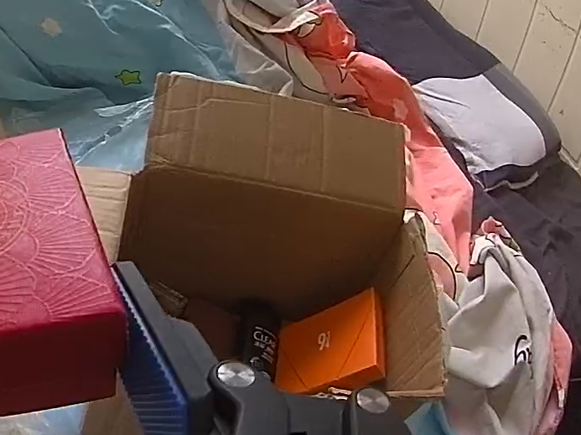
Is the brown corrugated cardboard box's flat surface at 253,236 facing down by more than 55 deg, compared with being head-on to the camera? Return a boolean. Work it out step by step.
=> Normal (right, down, forward): [0.15, 0.66, -0.74]
Result: false
